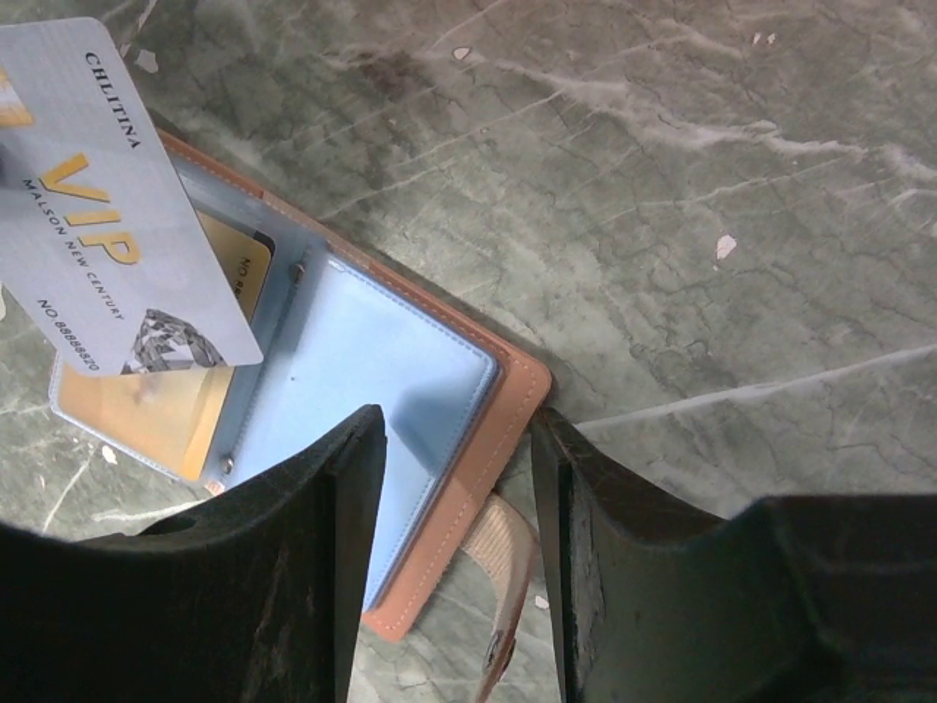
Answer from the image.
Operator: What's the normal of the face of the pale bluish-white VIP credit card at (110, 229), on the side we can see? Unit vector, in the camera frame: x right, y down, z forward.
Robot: [0.00, 0.64, -0.77]
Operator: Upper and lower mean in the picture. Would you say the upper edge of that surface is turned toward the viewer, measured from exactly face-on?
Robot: Yes
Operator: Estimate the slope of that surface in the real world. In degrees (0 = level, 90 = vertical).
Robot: 35 degrees
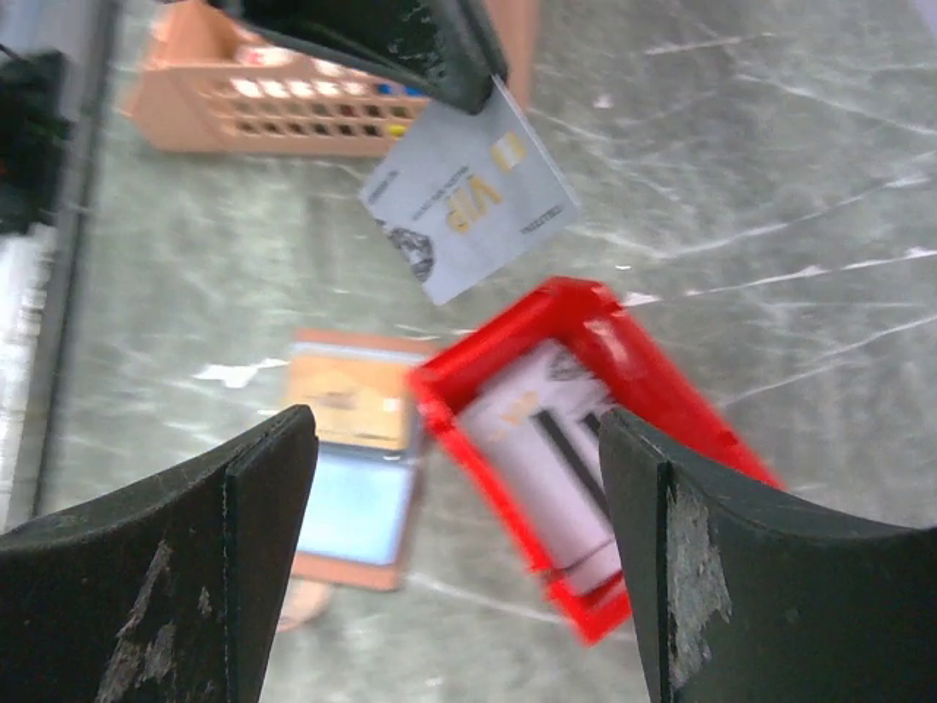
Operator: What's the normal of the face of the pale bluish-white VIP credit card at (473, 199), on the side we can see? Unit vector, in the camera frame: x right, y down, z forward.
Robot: [-0.62, 0.53, -0.58]
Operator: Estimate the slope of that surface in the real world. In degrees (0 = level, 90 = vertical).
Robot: 66 degrees
